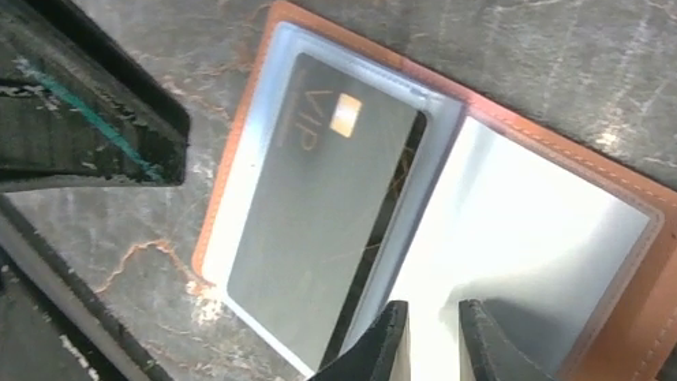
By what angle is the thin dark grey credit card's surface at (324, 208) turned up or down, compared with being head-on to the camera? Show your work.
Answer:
Normal (right, down, forward): (-0.67, -0.03, -0.74)
Result: 0°.
